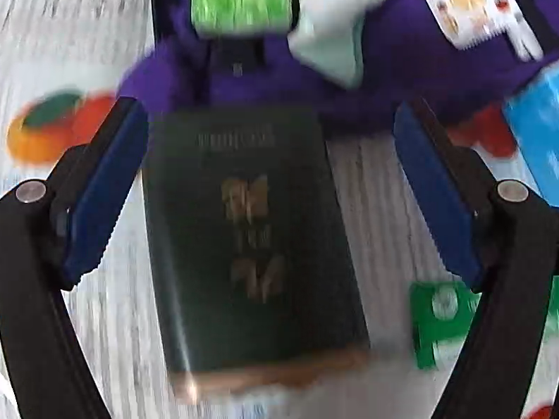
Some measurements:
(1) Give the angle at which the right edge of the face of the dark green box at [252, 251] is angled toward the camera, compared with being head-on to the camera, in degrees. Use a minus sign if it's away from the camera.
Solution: -7
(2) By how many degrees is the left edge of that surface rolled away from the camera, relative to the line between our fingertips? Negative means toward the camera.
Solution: -9
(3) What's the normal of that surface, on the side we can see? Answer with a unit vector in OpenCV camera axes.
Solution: x=0.18, y=-0.15, z=-0.97
